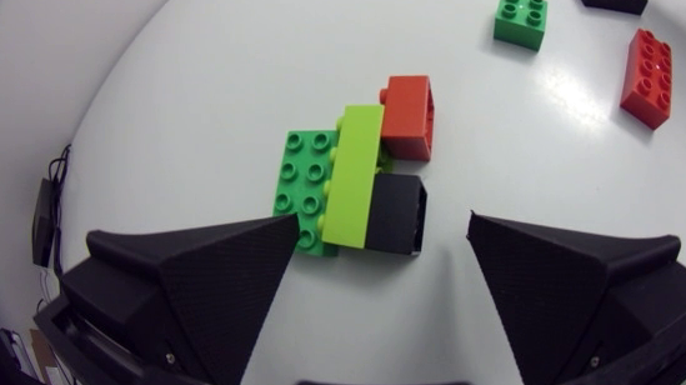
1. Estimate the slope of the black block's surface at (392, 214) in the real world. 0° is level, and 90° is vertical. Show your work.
Normal (right, down, forward): [-0.44, -0.17, -0.88]
Up: [-0.36, -0.21, -0.91]
Result: 5°
